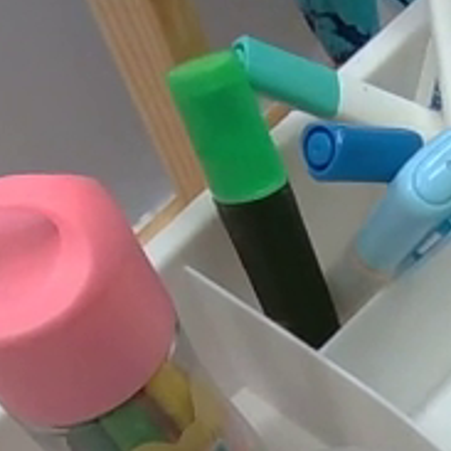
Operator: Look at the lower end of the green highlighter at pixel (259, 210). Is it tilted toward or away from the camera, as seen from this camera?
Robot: Away
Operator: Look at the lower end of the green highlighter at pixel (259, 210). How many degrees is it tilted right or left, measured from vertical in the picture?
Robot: Right by 21 deg
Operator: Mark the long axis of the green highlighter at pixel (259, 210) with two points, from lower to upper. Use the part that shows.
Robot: (314, 349) and (200, 57)
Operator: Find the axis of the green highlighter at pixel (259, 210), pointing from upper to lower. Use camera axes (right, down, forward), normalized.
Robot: (0.38, 0.89, 0.25)
